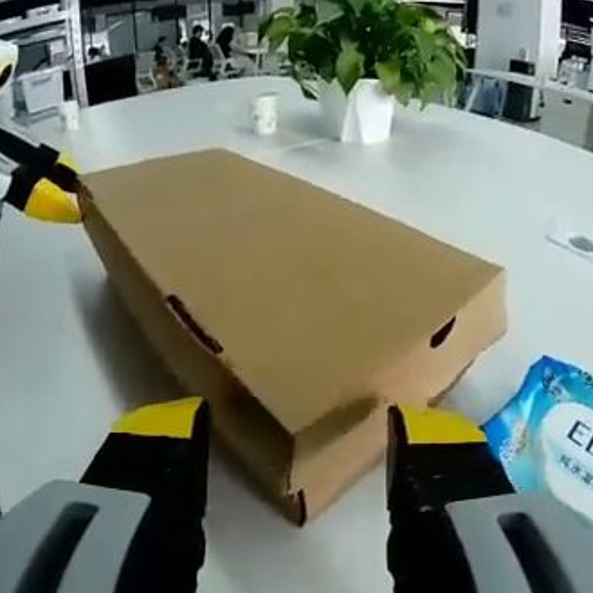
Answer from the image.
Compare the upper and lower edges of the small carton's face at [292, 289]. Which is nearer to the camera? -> lower
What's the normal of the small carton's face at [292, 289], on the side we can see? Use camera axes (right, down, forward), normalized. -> x=0.00, y=-0.78, z=-0.62
